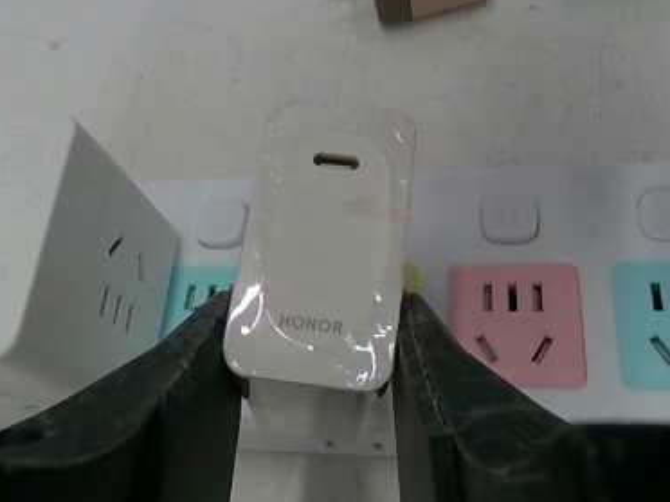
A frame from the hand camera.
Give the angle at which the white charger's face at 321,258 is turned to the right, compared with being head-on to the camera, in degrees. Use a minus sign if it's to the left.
-3

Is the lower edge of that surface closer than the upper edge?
Yes

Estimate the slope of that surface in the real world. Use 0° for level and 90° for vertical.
10 degrees

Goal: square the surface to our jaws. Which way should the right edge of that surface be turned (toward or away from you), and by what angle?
Turn it 1 degree away from me

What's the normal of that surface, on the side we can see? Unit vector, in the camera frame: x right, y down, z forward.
[-0.03, -0.40, -0.92]

